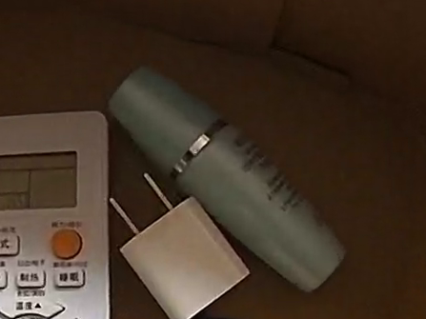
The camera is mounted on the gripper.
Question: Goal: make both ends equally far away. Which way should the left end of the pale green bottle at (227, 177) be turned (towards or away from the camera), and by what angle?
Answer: turn it towards the camera by 2 degrees

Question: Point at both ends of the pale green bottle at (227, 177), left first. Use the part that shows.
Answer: (120, 84) and (331, 274)

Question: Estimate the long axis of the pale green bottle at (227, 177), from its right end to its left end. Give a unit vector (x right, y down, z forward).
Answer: x=-0.74, y=-0.66, z=0.07

